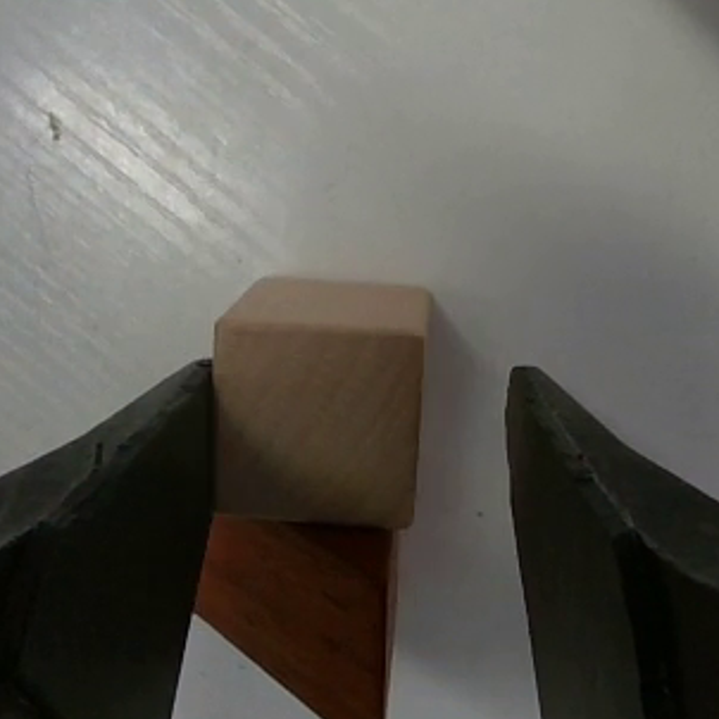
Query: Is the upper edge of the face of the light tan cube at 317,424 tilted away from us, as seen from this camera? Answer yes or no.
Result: No.
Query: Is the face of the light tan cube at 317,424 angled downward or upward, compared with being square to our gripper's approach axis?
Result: Up.
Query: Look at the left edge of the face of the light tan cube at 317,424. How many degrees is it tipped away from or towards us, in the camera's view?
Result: 7° away.
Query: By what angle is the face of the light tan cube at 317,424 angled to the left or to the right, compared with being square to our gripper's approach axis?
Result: 2° left.
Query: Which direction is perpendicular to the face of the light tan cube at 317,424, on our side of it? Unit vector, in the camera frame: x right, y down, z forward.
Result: [-0.07, 0.24, -0.97]
